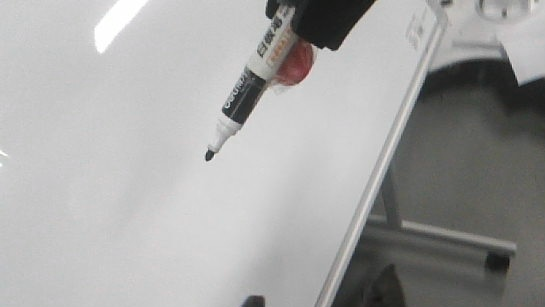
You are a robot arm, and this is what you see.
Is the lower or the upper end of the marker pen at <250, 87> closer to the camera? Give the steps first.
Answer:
Ends: lower <206, 160>; upper <297, 10>
Axis, upper to lower (right, down, forward): [-0.51, 0.74, 0.44]
Result: Upper
